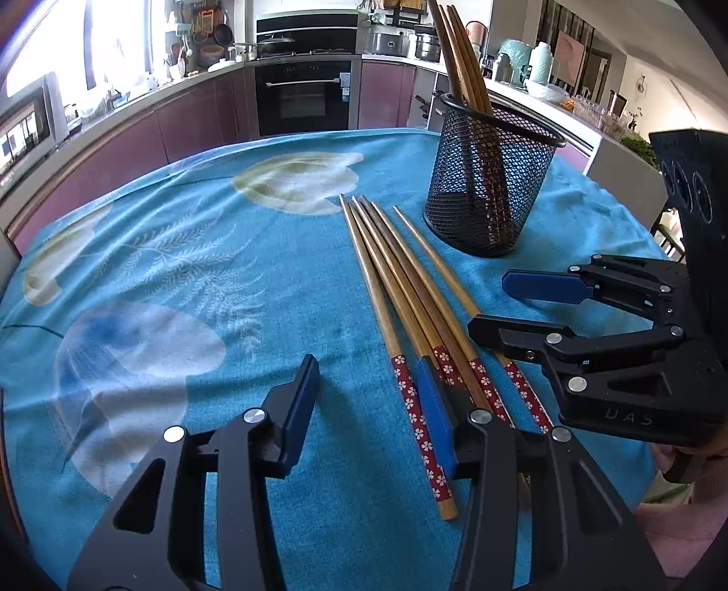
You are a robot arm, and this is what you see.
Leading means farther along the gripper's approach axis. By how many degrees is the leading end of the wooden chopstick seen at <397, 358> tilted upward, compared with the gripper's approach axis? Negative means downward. 36
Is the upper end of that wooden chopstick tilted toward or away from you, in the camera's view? Away.
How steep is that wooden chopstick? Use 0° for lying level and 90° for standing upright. 0°.
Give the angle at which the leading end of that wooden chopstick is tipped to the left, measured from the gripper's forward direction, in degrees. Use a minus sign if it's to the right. 17
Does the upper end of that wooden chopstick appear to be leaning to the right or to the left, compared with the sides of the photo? Left.
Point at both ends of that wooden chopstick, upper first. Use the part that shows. <341, 195> and <449, 519>
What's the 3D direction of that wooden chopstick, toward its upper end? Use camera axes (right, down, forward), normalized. [-0.23, -0.76, 0.60]
